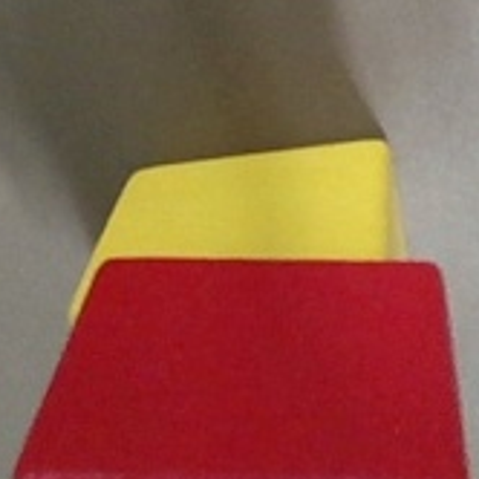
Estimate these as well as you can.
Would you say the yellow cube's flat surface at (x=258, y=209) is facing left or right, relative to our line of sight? left
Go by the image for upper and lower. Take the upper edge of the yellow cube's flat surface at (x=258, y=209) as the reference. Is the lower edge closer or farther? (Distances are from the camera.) closer
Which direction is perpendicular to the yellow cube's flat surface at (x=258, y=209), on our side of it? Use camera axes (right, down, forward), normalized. [-0.19, -0.84, -0.51]
